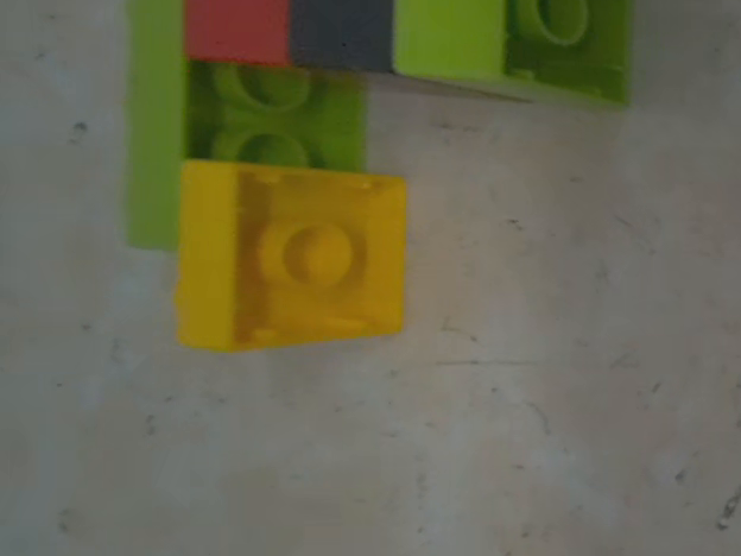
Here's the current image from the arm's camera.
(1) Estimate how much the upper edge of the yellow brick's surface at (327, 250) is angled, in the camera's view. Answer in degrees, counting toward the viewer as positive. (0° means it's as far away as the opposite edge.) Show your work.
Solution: Normal (right, down, forward): x=0.61, y=-0.02, z=-0.79
Result: -2
